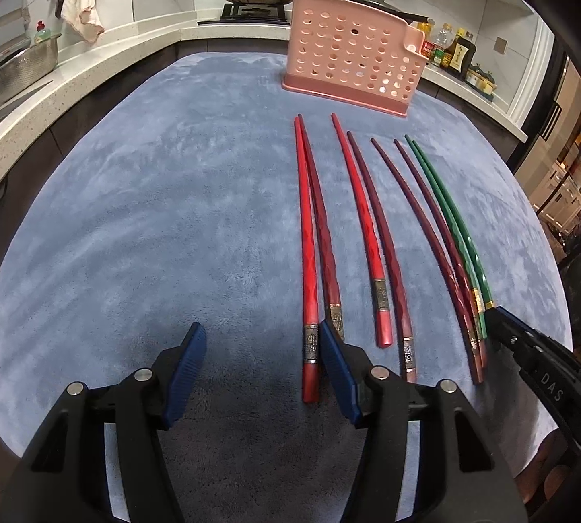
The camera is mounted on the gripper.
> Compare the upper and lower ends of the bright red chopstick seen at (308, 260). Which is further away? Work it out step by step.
Ends: upper (296, 118); lower (309, 402)
Axis, lower to upper (right, down, forward): x=0.00, y=-0.87, z=0.48
Result: The upper end.
